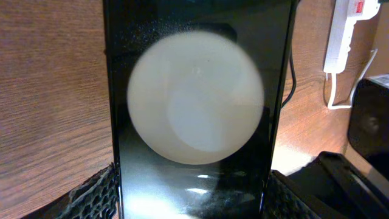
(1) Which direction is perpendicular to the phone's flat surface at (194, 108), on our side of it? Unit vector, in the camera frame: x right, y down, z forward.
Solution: (0.00, 0.28, -0.96)
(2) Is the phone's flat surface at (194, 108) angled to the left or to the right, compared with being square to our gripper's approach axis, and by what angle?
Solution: 0°
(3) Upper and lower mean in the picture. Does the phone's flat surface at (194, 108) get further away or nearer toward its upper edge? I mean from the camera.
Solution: nearer
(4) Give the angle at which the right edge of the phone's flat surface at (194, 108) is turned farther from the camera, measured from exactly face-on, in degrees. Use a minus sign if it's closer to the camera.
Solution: 0
